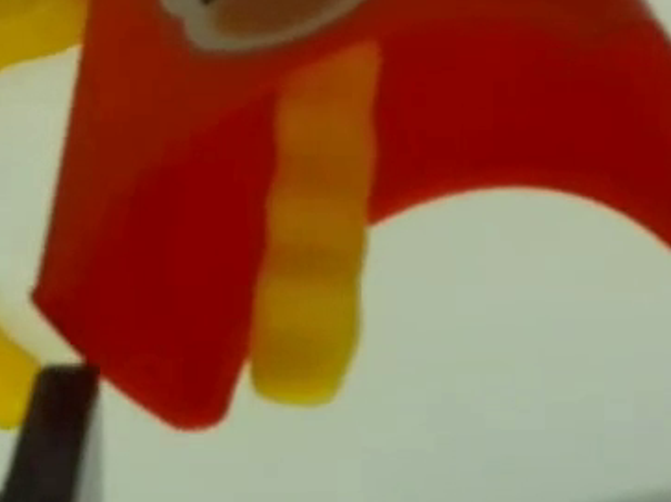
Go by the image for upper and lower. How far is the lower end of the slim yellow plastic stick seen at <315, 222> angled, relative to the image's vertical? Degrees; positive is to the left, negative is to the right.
6
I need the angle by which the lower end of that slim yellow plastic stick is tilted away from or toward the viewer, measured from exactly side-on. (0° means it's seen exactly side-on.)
toward the viewer by 5°
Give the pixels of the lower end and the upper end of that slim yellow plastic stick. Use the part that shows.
<296, 404> and <335, 40>
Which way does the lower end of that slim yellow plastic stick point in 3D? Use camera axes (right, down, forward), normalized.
x=-0.10, y=0.99, z=-0.06
